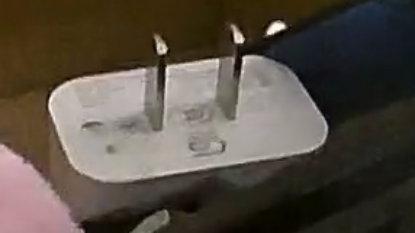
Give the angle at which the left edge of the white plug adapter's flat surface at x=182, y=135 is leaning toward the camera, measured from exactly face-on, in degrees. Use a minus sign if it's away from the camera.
4
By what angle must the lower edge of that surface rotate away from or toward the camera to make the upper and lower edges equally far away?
Turn it 44 degrees away from the camera.
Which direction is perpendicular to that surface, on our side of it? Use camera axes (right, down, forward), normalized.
[0.06, -0.71, -0.71]
